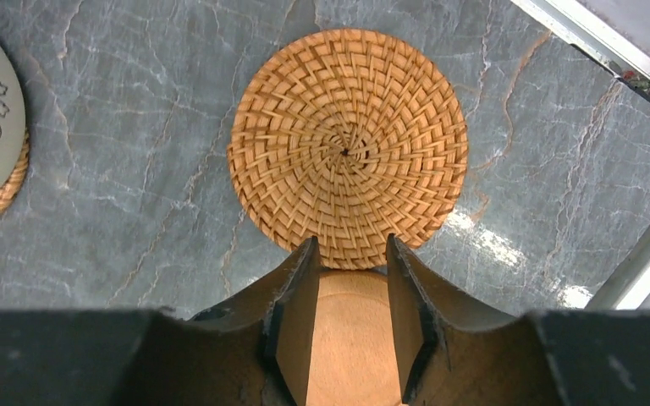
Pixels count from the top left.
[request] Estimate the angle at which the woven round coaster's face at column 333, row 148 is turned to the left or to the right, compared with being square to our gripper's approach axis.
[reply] 1 degree right
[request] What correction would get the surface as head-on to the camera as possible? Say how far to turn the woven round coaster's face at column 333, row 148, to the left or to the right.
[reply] Turn it 3 degrees right
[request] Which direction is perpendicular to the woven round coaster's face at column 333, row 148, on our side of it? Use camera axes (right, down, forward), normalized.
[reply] [-0.07, 0.16, -0.98]
